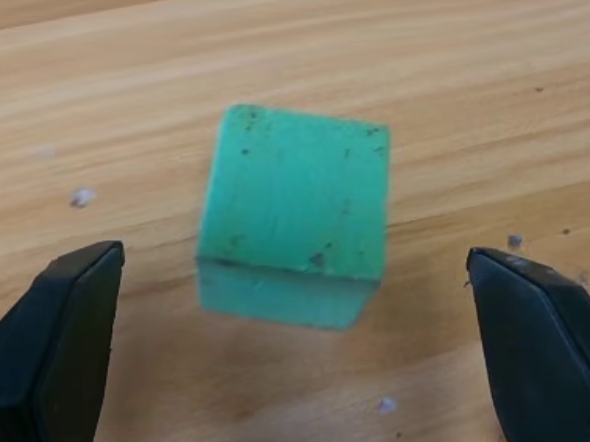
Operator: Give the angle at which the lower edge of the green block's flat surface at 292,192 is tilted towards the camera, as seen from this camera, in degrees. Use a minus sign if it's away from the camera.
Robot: 28
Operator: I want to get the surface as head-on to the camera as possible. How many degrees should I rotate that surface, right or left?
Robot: Turn it left by 5°.
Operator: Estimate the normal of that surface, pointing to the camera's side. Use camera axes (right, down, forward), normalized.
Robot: x=0.09, y=-0.43, z=-0.90
